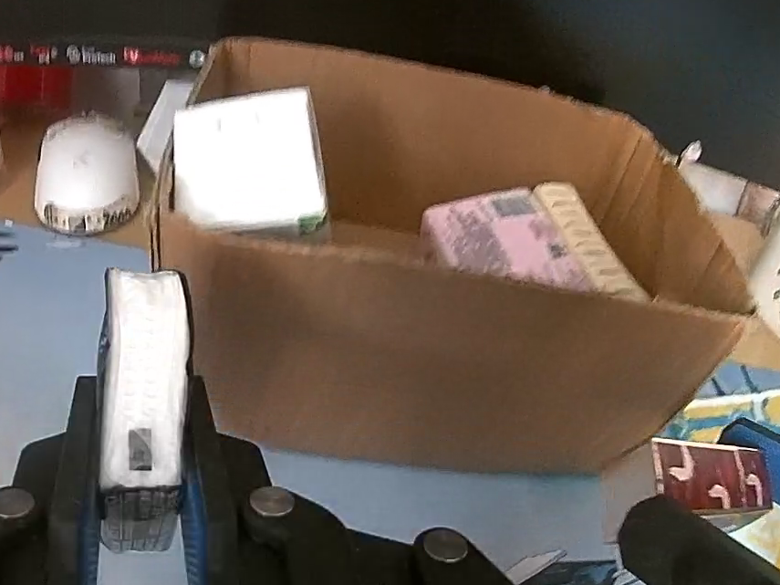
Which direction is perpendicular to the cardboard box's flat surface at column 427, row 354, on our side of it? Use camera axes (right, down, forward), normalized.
[0.03, 0.71, -0.70]
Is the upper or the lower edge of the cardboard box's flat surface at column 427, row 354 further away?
lower
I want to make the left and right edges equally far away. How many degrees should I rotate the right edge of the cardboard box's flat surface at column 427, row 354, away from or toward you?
turn it toward me by 6°
